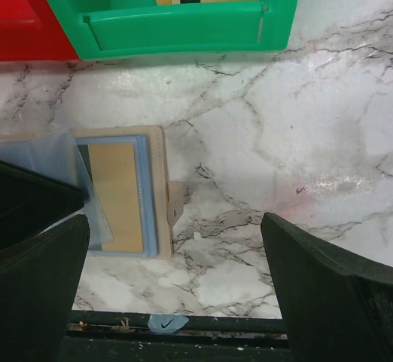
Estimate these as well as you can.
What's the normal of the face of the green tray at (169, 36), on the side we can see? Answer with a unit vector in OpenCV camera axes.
x=-0.04, y=0.85, z=-0.52
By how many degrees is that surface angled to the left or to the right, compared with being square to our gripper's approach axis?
left by 4°
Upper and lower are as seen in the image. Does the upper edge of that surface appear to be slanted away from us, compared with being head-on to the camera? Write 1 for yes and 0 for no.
0
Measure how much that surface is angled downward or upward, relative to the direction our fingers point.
down by 9°
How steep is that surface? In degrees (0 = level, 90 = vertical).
44°
